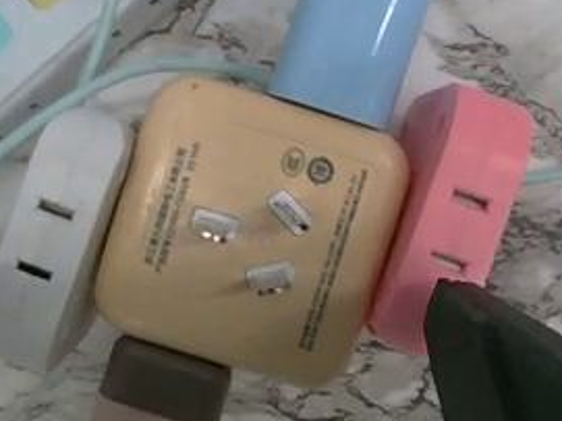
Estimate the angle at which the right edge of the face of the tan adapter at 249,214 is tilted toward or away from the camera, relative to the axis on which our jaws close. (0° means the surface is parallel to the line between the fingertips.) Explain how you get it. Normal (right, down, forward): (0.03, 0.05, -1.00)
Line between the fingertips: (1.00, 0.00, 0.06)
Result: 1 degree toward
